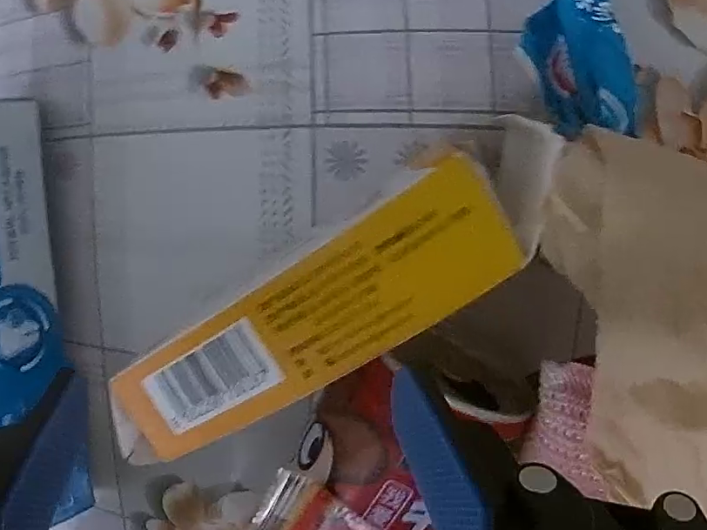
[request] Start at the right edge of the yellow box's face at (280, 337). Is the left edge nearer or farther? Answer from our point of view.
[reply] farther
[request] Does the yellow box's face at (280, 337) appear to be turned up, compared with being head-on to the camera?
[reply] no
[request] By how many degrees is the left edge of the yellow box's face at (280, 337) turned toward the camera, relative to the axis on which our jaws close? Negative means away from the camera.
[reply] -21
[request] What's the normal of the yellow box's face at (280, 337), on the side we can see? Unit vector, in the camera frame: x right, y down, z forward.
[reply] x=-0.15, y=0.26, z=-0.96
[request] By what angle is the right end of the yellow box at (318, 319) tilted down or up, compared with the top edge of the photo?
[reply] up by 31 degrees
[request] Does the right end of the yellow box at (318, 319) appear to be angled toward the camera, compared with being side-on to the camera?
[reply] yes
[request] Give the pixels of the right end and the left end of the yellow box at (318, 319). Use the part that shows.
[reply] (502, 201) and (126, 427)
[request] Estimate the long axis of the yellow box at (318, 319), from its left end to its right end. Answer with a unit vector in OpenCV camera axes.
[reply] x=0.81, y=-0.52, z=-0.26
